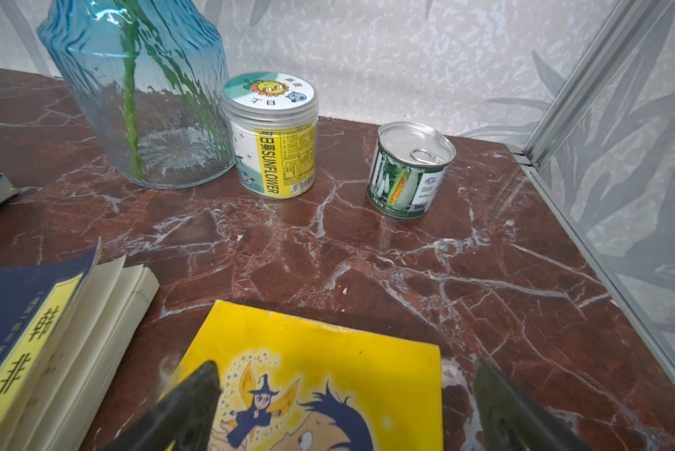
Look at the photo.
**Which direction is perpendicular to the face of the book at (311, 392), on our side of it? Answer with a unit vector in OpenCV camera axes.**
[0.06, -0.66, -0.75]

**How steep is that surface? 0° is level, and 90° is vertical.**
3°.

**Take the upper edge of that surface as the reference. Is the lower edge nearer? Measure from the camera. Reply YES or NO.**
YES

